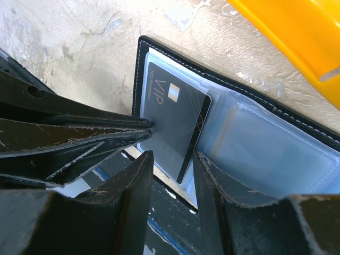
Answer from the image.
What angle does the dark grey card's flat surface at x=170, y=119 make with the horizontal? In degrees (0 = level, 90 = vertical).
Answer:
3 deg
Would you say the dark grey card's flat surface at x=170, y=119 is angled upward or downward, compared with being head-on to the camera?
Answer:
Down
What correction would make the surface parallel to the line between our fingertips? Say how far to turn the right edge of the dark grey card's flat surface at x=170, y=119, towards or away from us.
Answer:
Turn it 41 deg away from us
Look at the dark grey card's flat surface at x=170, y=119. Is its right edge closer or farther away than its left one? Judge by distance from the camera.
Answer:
Closer
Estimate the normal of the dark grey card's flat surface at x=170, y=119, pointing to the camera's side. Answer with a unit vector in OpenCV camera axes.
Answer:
[-0.67, 0.34, -0.66]
